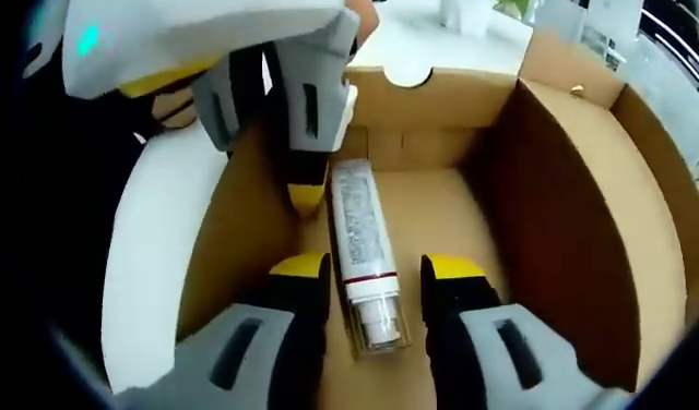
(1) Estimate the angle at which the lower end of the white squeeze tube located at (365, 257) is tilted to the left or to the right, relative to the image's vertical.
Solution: 10 degrees to the right
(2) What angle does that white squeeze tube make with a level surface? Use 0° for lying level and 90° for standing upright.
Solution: 3 degrees
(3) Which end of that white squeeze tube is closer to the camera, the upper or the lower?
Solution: the lower end
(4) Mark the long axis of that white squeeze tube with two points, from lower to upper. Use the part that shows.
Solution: (384, 351) and (349, 160)
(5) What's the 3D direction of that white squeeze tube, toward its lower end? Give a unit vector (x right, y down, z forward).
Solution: (0.12, 0.87, -0.48)
